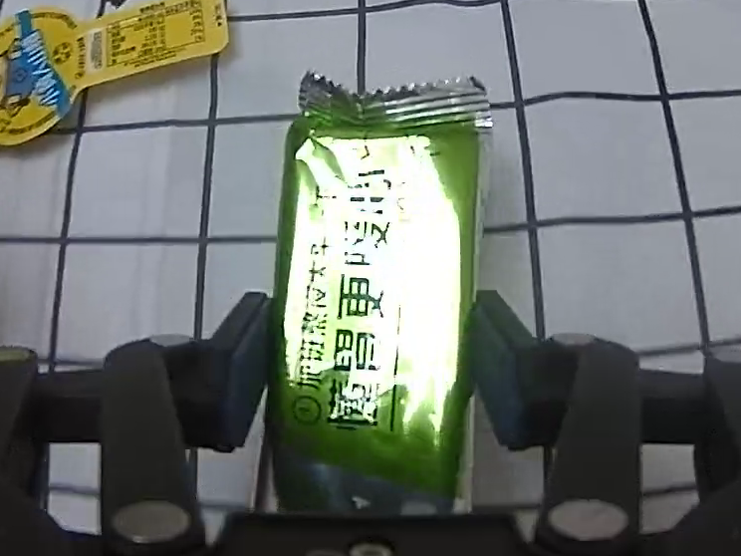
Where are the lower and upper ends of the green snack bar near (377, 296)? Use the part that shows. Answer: (362, 517) and (391, 73)
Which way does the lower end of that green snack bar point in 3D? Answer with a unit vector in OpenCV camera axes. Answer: (-0.06, 0.99, -0.14)
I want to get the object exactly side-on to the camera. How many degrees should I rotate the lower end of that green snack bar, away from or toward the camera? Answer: Turn it 7 degrees away from the camera.
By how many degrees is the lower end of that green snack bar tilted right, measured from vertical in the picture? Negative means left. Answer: -4
